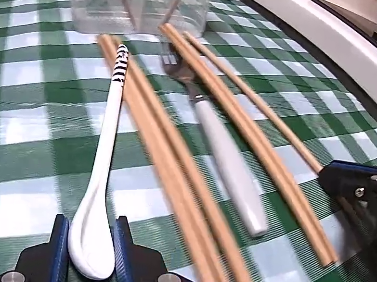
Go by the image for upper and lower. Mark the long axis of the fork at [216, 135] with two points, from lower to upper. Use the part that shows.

[260, 234] and [162, 40]

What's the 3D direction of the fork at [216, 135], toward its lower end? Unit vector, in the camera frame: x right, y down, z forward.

[0.28, 0.68, -0.68]

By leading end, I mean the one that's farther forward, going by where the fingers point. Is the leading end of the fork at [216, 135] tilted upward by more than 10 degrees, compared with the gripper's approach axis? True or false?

True

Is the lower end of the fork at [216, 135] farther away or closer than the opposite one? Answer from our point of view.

Closer

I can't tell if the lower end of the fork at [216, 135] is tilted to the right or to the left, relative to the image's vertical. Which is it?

To the right

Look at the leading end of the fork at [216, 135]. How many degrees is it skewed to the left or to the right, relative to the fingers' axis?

3 degrees to the left

